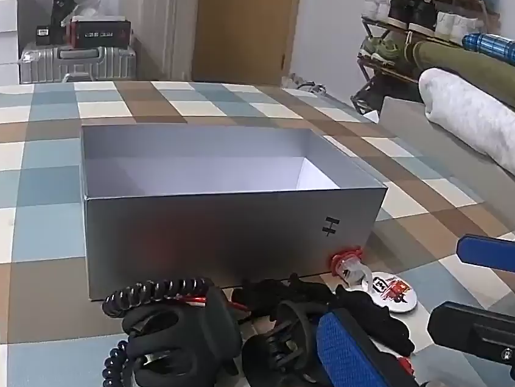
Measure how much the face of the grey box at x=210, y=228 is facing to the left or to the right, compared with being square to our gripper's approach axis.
right by 13°
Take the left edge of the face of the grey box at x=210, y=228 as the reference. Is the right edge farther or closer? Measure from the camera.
farther
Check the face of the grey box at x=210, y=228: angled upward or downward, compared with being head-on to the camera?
down
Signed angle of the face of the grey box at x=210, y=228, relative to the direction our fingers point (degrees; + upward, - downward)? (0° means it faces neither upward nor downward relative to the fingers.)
-17
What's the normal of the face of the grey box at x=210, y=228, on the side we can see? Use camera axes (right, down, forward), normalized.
[0.44, 0.49, -0.75]
